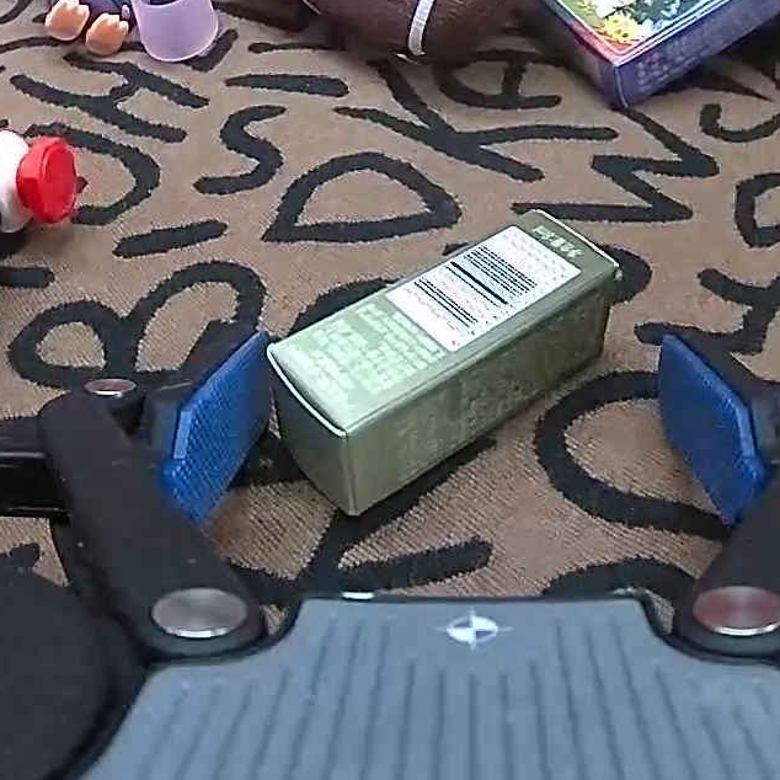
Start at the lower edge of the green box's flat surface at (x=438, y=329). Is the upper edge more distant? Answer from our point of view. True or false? True.
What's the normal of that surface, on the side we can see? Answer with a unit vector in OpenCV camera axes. x=0.01, y=-0.61, z=-0.79
